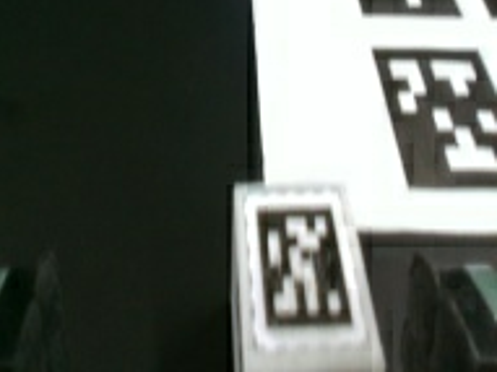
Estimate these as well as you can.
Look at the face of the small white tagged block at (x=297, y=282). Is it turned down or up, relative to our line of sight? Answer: Up
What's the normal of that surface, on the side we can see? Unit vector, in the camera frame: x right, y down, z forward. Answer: (0.05, -0.67, -0.74)
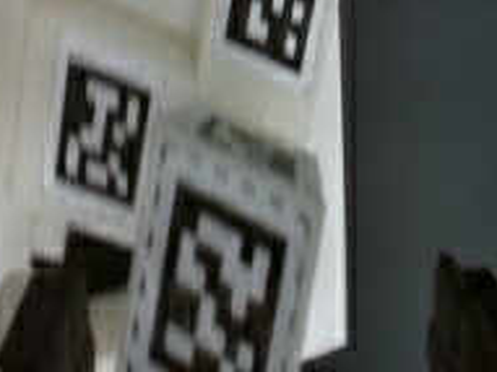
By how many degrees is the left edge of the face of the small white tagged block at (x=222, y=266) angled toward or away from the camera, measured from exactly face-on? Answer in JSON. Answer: {"direction": "away", "degrees": 5}
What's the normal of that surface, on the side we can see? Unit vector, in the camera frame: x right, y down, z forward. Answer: (-0.02, 0.34, -0.94)
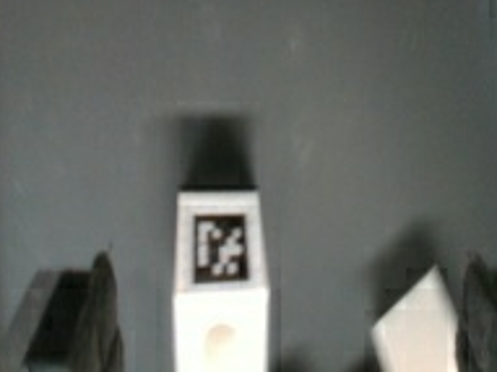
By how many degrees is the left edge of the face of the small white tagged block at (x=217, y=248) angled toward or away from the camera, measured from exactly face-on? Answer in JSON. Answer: {"direction": "toward", "degrees": 2}
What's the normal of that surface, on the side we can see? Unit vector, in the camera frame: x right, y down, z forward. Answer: (0.06, -0.78, -0.63)
